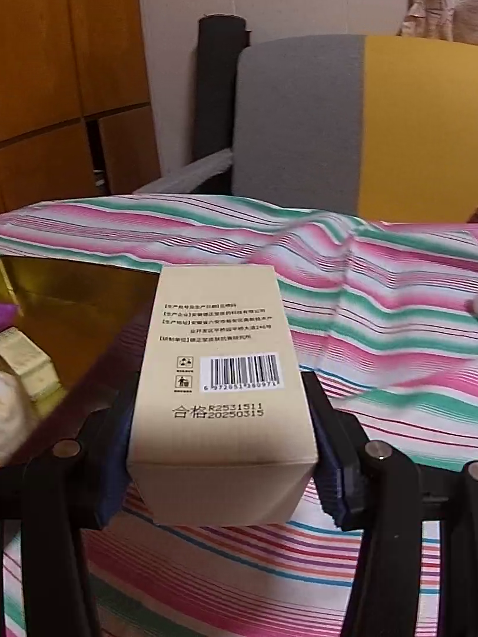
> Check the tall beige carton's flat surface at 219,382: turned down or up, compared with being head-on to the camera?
Up
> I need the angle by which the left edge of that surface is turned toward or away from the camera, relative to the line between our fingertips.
1 degree away
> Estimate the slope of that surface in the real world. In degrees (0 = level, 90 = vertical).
6 degrees
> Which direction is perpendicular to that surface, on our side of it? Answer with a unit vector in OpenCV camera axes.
(0.02, -0.76, -0.65)
